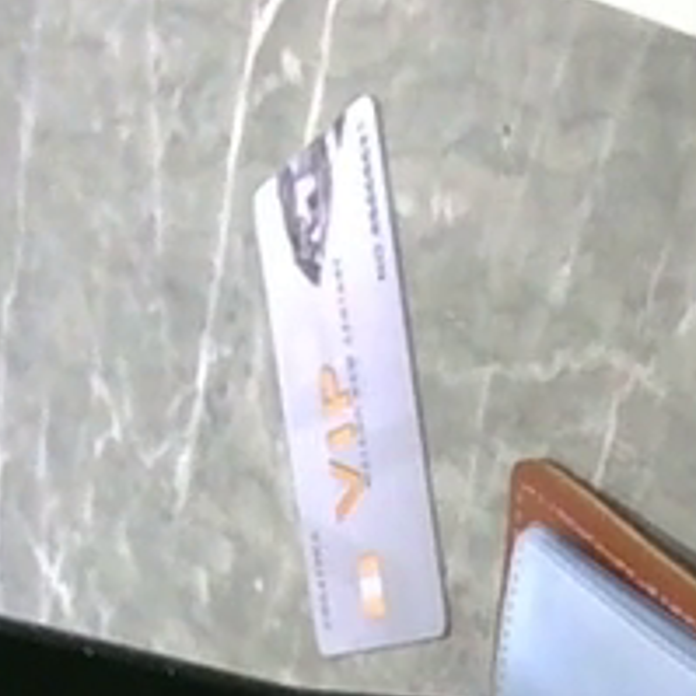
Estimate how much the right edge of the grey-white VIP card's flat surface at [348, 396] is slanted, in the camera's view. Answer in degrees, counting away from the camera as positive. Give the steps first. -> Normal (right, down, forward): [-0.91, 0.02, -0.41]
Result: -66
